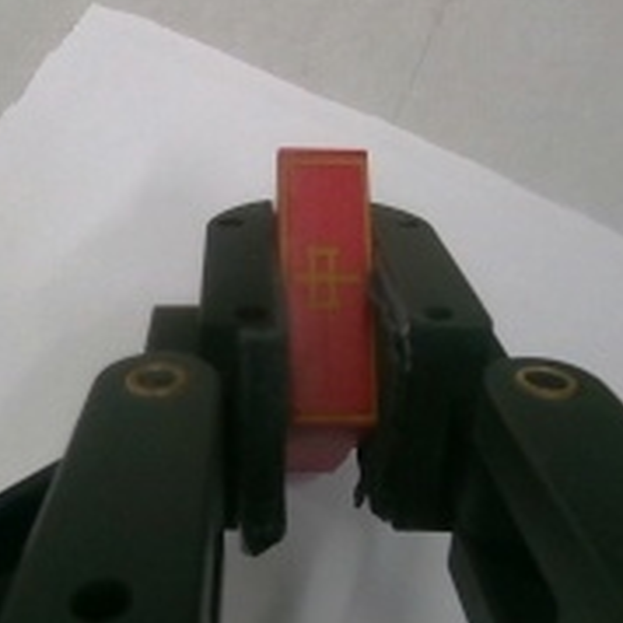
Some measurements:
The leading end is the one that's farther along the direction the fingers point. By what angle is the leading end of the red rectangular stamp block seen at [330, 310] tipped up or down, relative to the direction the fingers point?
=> Up by 62°.
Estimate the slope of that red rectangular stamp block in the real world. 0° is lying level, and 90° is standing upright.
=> 7°.
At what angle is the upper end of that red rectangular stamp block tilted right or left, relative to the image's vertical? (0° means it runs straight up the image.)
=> Left by 2°.
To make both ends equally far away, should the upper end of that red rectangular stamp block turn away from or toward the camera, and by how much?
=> Turn it toward the camera by 13°.
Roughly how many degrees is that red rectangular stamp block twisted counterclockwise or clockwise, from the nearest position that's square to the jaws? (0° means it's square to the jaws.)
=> Counterclockwise by 2°.
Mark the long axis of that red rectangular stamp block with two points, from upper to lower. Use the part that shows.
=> [323, 147] and [336, 470]
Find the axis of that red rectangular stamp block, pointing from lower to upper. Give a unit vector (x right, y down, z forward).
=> x=-0.04, y=-0.98, z=0.21
